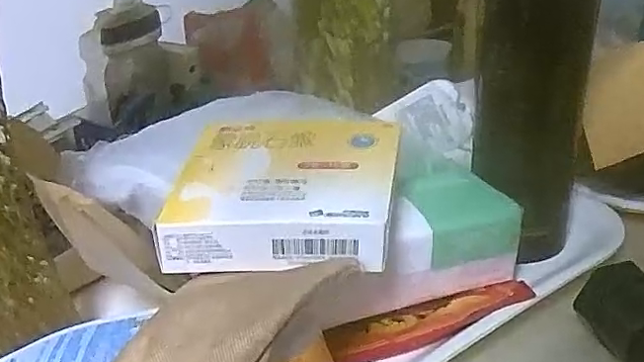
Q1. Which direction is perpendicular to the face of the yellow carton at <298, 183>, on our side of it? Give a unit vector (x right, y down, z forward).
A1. (-0.02, -0.85, -0.53)

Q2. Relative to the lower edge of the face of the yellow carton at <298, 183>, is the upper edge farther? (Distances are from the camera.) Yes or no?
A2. Yes.

